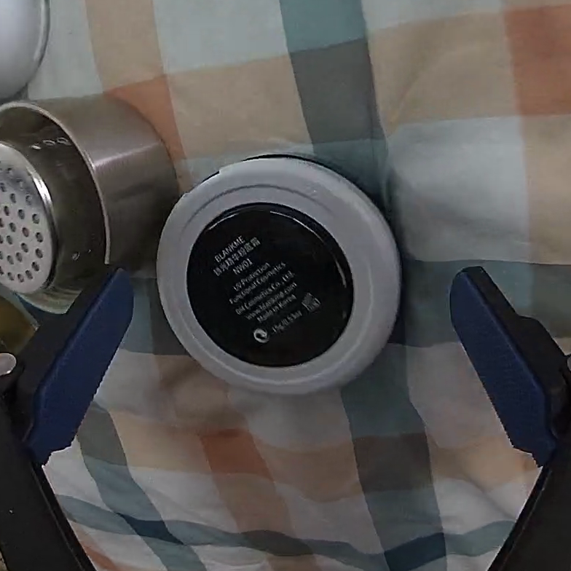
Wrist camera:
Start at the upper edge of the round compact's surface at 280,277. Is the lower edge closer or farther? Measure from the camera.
Farther
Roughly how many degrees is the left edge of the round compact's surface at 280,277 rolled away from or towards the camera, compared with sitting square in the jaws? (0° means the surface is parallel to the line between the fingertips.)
12 deg away
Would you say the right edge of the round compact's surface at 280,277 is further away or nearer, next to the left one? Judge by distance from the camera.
Nearer
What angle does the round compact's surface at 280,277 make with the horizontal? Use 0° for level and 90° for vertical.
1 deg
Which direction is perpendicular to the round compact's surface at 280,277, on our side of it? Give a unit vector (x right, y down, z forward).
x=-0.22, y=0.39, z=-0.90
